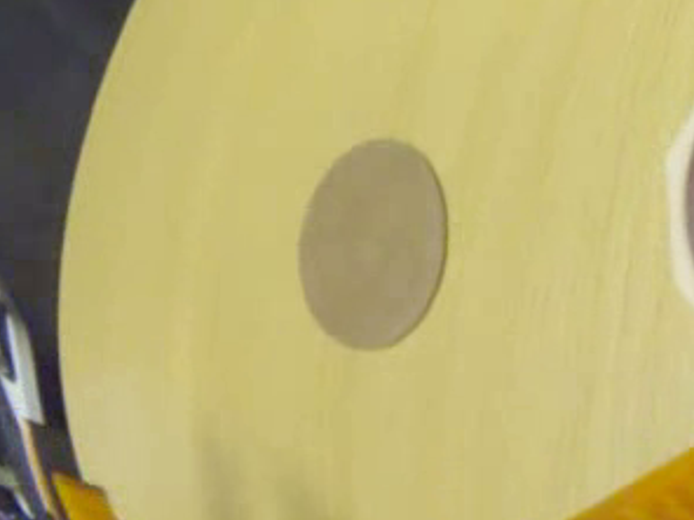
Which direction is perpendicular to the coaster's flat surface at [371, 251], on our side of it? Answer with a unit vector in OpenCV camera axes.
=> (-0.75, -0.20, -0.63)
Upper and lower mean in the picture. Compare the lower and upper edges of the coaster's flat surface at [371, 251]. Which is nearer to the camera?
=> The lower edge
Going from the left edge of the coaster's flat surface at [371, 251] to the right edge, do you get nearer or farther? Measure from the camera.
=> Nearer
